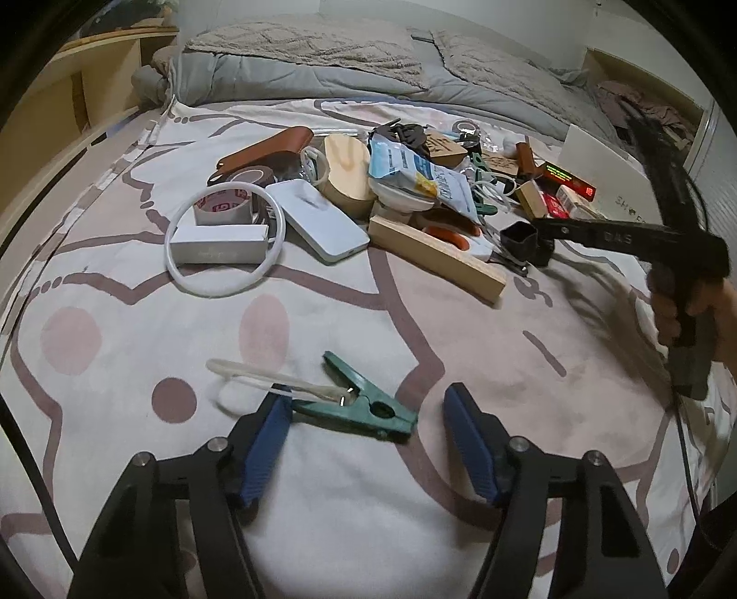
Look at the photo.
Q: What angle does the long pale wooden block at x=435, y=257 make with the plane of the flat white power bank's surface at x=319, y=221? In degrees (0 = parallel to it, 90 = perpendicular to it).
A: 13°
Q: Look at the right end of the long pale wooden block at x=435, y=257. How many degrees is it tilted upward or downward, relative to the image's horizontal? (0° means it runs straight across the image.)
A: 26° down
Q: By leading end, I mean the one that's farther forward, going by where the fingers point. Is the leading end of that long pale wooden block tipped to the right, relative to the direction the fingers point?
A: No
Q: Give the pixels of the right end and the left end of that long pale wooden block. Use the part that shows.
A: x=502, y=293 and x=367, y=225
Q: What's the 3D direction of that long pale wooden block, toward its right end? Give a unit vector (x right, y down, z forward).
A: [0.85, 0.46, -0.26]
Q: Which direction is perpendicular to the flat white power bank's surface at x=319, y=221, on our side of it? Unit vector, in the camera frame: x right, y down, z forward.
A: [0.35, -0.57, -0.74]
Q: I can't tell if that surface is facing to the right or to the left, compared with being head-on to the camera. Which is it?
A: Right
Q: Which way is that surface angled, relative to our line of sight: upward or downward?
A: Up
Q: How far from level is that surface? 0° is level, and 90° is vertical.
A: 15°
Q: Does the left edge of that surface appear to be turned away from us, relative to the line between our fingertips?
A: No
